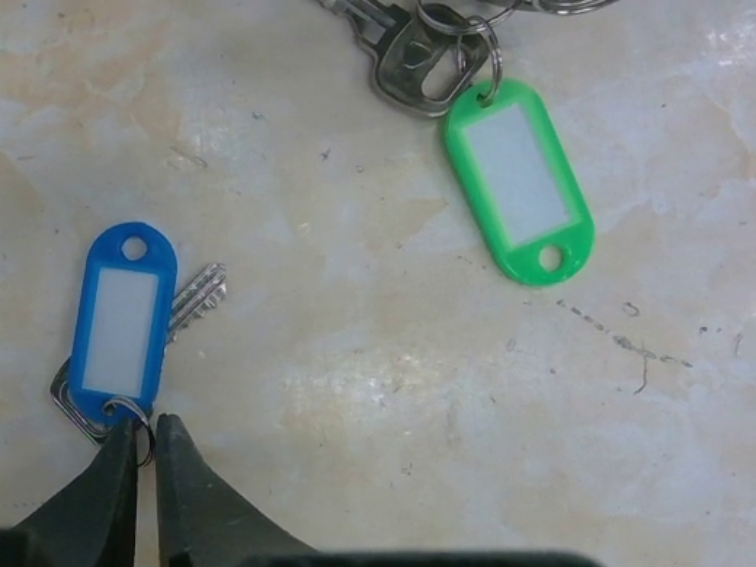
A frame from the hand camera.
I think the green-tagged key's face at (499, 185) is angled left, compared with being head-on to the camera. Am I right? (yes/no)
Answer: no
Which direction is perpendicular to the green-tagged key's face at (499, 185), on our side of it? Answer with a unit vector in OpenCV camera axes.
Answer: (0.25, -0.02, -0.97)
